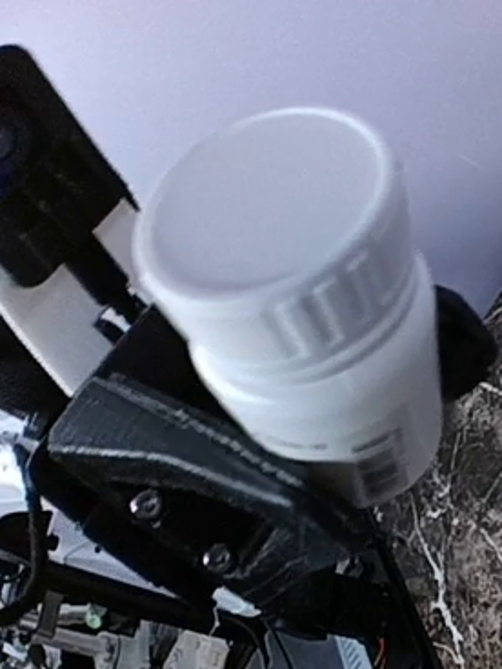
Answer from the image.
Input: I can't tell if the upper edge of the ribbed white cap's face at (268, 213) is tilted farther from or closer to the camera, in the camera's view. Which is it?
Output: farther from the camera
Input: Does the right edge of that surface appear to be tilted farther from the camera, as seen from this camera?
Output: nope
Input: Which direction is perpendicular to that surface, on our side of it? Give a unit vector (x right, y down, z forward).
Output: (-0.36, -0.48, -0.80)
